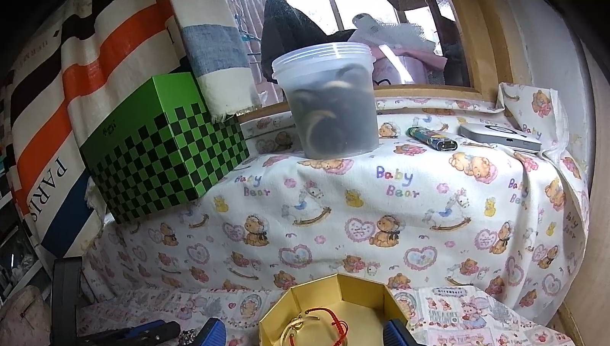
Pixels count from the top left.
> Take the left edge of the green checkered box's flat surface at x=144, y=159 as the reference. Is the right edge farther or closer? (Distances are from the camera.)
Closer
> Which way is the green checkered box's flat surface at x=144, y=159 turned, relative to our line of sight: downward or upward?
Downward
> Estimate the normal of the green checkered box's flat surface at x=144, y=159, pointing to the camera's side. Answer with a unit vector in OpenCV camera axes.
x=-0.17, y=0.35, z=-0.92
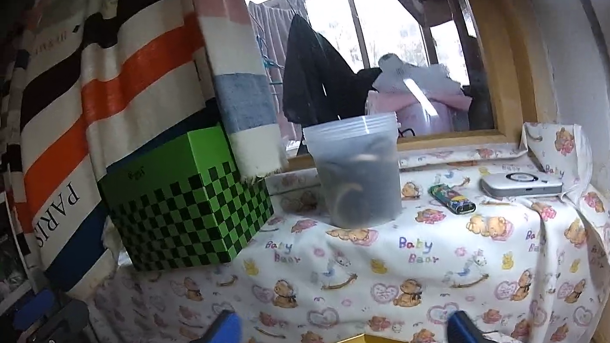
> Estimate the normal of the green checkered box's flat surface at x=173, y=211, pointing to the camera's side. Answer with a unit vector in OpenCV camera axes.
x=-0.23, y=0.22, z=-0.95
